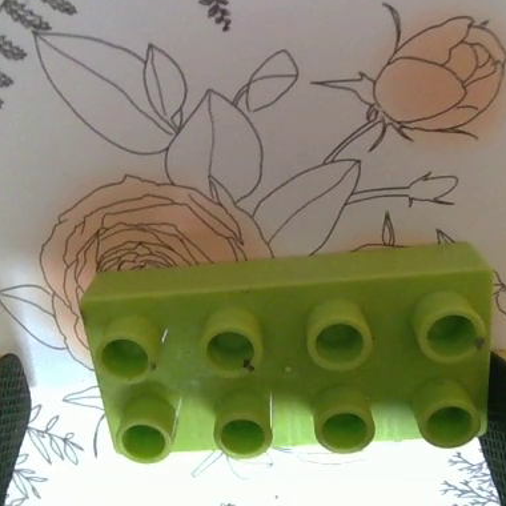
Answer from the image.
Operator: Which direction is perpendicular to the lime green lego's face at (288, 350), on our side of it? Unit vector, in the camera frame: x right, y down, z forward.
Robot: x=-0.01, y=0.44, z=-0.90
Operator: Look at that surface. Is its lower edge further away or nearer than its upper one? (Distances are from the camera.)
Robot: further away
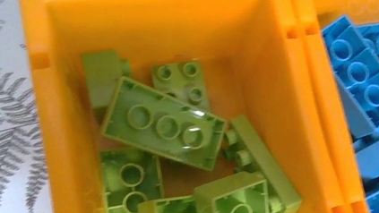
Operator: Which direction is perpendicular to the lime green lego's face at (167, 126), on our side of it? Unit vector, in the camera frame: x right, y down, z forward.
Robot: x=0.33, y=-0.11, z=-0.94
